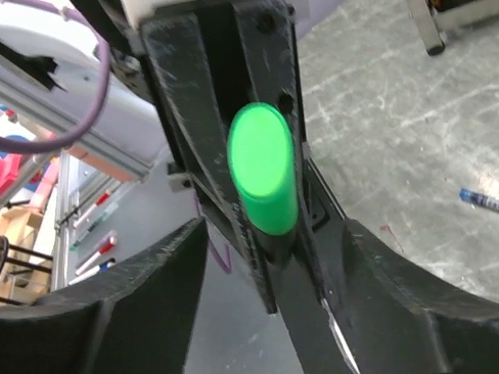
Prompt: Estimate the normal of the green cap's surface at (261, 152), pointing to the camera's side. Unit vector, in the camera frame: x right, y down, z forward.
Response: (-0.24, -0.04, -0.97)

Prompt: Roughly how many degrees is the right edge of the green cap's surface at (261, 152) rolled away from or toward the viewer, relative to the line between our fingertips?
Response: Toward the viewer by 8 degrees.

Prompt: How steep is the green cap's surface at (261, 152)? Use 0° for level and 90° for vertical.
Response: 38 degrees.

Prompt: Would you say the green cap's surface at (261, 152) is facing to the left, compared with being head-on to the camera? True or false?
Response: True.

